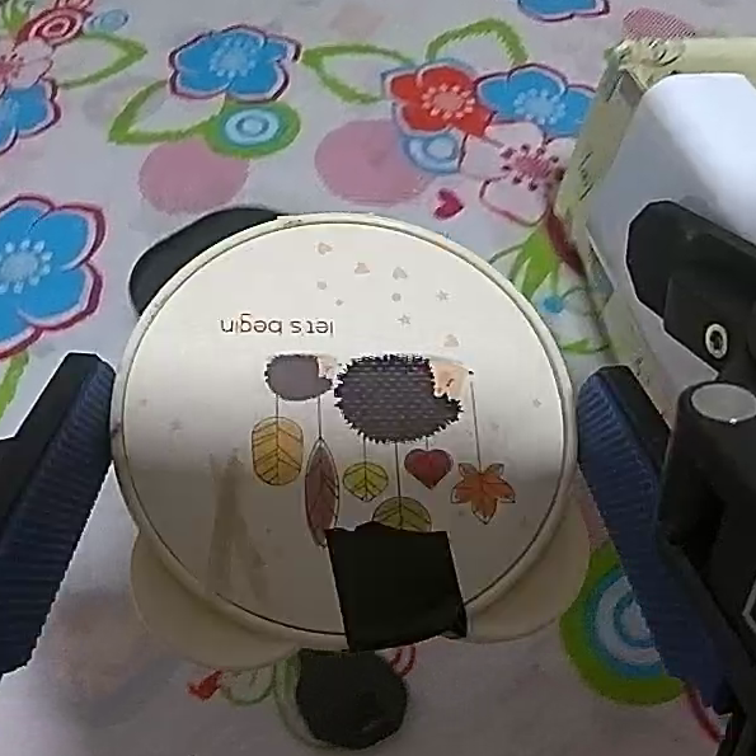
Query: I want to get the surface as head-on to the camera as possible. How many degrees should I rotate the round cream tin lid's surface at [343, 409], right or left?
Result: Turn it 5° left.
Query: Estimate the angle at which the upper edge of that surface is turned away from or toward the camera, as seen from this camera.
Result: 20° away.
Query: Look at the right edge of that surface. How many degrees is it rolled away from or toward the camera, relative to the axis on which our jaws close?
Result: 4° away.
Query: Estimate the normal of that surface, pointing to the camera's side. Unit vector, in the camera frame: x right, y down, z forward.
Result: x=0.13, y=-0.38, z=-0.92
